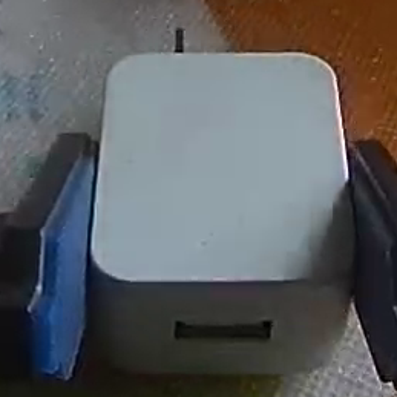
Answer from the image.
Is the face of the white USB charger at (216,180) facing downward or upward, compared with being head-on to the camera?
upward
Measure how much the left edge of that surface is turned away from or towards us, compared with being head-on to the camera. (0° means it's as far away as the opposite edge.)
away from us by 1°
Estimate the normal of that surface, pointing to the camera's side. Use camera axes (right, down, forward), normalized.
(-0.02, -0.65, -0.76)
